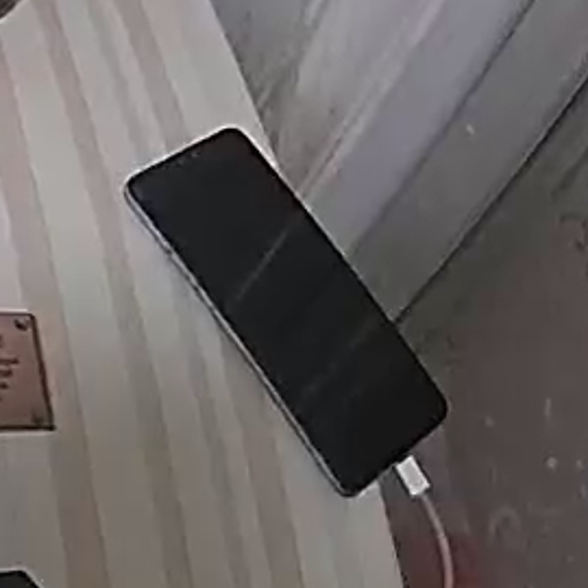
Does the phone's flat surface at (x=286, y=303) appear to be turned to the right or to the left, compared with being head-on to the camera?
Right.
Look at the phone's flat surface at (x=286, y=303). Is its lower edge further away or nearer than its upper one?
Nearer.
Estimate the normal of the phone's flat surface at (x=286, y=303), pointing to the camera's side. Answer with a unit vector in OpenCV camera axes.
[0.44, -0.52, -0.73]
